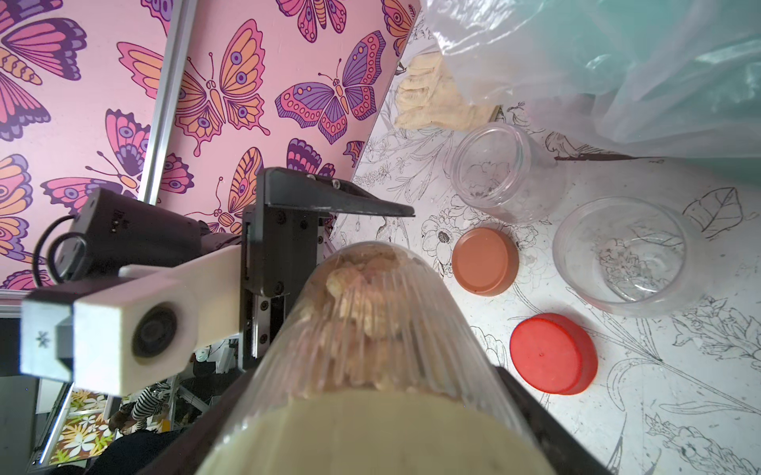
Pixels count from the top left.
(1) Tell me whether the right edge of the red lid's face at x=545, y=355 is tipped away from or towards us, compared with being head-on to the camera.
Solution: towards
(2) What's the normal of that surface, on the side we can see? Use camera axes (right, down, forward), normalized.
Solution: x=-0.76, y=-0.17, z=-0.63
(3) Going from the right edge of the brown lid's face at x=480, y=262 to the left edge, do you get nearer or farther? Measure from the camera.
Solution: farther
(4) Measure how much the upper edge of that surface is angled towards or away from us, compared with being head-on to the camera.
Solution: away by 7 degrees
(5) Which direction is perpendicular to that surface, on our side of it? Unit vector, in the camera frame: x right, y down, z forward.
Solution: x=-0.75, y=-0.17, z=-0.64
